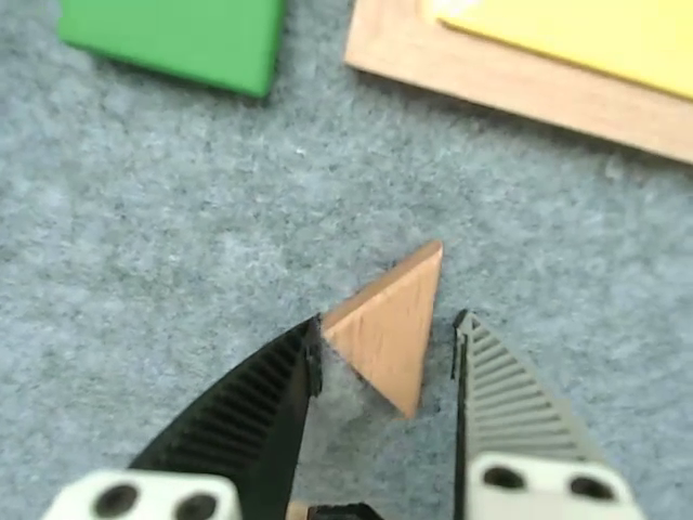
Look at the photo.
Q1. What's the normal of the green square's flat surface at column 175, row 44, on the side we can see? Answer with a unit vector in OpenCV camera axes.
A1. [-0.03, 0.50, -0.87]

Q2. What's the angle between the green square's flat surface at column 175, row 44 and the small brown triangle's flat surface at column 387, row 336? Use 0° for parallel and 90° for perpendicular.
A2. 8°

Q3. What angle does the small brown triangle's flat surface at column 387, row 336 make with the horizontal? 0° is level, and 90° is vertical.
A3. 7°

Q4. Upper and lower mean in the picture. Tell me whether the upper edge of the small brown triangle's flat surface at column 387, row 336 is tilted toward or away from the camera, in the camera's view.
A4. toward

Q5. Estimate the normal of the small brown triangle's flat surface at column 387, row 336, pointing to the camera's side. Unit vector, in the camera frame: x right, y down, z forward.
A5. [0.05, 0.39, -0.92]

